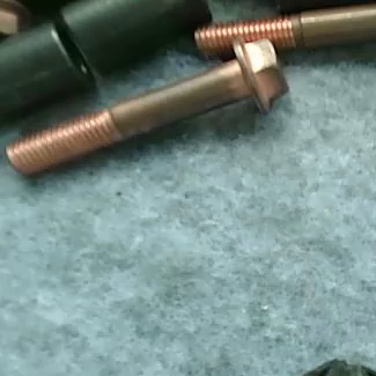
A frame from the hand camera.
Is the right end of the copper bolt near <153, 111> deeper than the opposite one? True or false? False.
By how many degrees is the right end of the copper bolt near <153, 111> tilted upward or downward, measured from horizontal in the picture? Upward by 20°.
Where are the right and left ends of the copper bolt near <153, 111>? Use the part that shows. <280, 64> and <11, 164>
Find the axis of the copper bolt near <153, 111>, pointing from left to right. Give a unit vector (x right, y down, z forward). [0.89, -0.37, -0.27]
